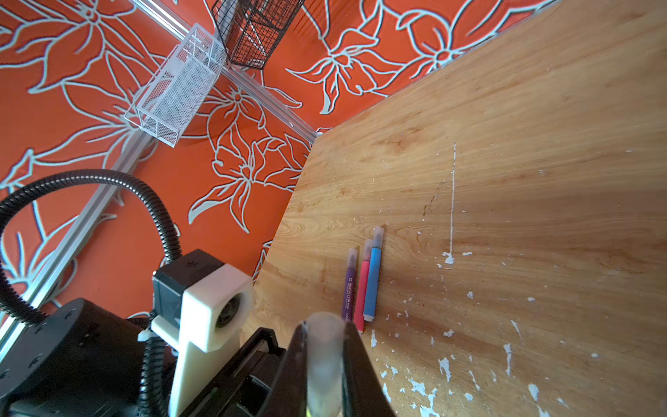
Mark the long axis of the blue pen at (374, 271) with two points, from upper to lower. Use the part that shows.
(379, 226) and (368, 321)

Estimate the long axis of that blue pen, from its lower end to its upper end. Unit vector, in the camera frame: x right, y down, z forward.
x=0.21, y=-0.86, z=0.47

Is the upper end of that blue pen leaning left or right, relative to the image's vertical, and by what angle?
7 degrees right

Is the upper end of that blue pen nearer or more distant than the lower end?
More distant

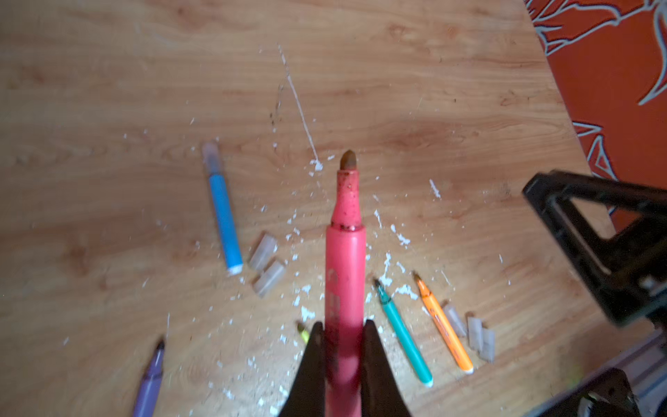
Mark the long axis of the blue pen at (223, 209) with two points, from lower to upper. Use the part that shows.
(237, 273) and (208, 142)

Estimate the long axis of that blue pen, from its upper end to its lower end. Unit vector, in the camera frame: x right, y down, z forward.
x=0.31, y=0.94, z=-0.16

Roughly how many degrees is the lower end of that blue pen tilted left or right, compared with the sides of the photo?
12 degrees right

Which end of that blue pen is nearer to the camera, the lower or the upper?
The lower end

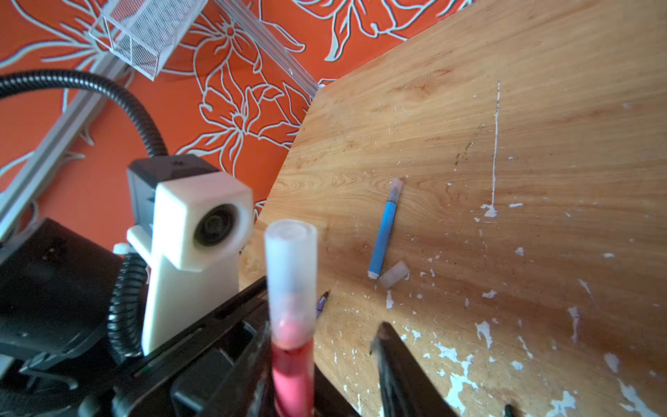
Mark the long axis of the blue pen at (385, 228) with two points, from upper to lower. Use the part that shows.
(398, 178) and (372, 279)

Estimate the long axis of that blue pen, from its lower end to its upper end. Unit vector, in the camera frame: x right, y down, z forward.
x=0.32, y=-0.89, z=0.31

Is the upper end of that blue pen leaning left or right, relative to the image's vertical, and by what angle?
14 degrees right

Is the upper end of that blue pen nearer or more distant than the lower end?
More distant

